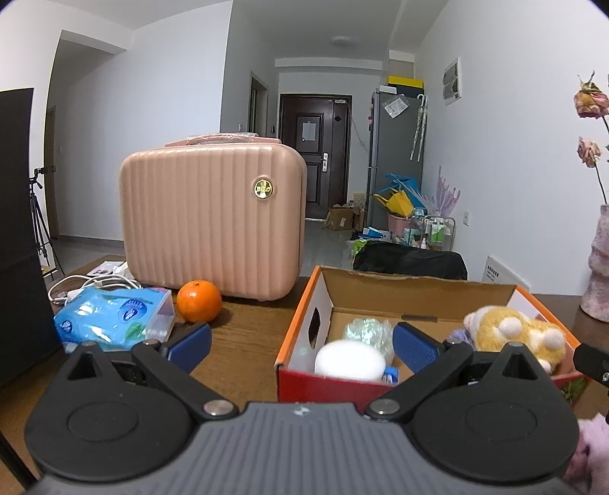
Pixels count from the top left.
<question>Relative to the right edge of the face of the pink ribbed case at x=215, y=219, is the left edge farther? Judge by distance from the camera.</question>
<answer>yes</answer>
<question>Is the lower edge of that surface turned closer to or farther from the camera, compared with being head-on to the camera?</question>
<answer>farther</answer>
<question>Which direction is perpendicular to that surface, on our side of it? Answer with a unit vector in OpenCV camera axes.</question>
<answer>x=-0.09, y=0.28, z=-0.96</answer>
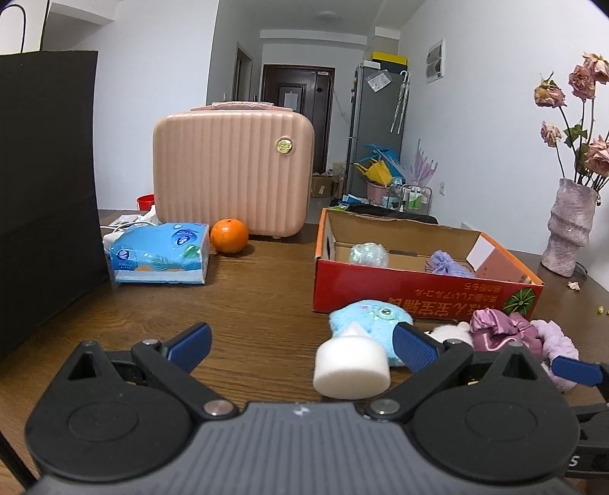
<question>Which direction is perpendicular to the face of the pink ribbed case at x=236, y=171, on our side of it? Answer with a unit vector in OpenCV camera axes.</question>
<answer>x=-0.01, y=0.38, z=-0.93</answer>
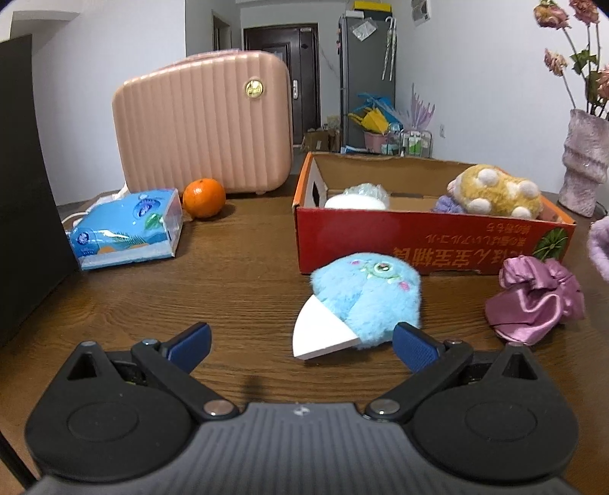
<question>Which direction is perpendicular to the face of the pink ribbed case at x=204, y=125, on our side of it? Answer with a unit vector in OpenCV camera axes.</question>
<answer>x=0.01, y=0.51, z=-0.86</answer>
